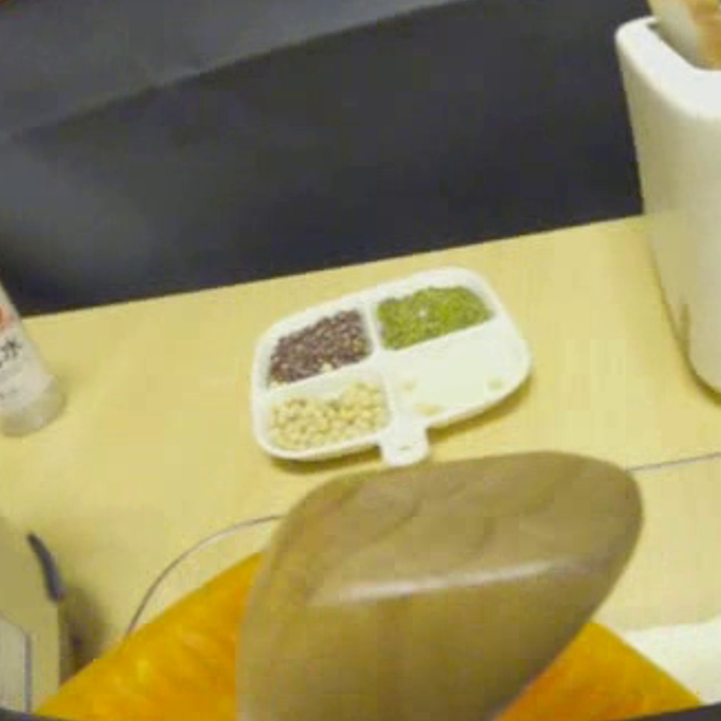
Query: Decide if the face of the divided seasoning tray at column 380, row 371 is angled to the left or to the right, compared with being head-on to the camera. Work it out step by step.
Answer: Normal (right, down, forward): [-0.23, -0.77, -0.59]
Result: to the left
